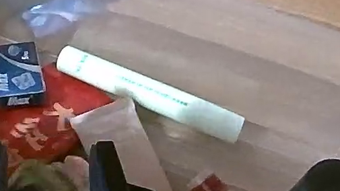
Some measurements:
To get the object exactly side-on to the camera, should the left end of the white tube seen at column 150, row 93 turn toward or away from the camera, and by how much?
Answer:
Turn it toward the camera by 8 degrees.
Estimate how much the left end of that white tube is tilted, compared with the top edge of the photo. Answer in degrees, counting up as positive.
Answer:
22
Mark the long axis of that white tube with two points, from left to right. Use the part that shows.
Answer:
column 58, row 56 and column 240, row 130
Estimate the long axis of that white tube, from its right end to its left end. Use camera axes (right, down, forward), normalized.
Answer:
[-0.92, -0.37, 0.09]
